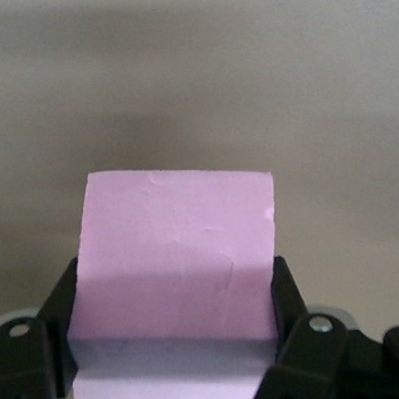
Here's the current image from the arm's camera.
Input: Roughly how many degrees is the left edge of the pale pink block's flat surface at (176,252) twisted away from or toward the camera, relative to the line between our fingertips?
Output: 0°.
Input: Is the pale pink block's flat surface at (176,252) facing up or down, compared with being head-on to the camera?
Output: Up.
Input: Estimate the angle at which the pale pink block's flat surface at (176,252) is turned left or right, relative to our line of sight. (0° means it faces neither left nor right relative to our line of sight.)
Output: Left by 4°.
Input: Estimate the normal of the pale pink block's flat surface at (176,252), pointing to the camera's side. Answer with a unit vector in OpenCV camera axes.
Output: x=-0.03, y=-0.38, z=-0.93
